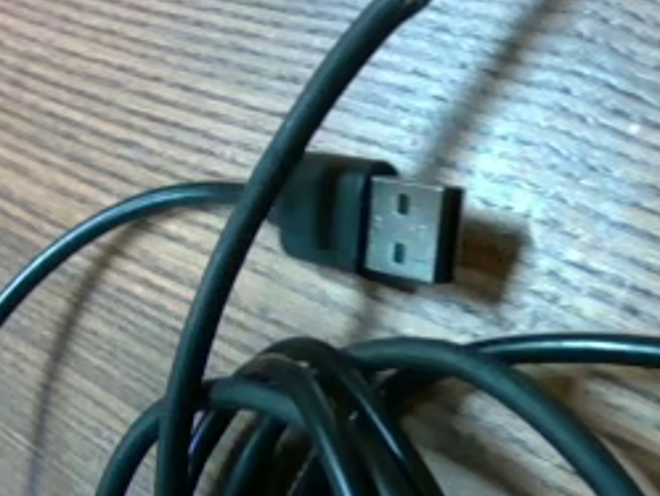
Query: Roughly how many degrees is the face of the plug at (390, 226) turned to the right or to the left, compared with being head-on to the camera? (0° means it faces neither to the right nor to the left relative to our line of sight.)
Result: Left by 35°.
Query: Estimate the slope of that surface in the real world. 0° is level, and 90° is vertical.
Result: 14°.
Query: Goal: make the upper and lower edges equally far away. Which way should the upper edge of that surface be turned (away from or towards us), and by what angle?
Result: 0°.
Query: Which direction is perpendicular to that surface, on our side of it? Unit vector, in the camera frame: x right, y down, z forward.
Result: [-0.62, 0.03, -0.78]
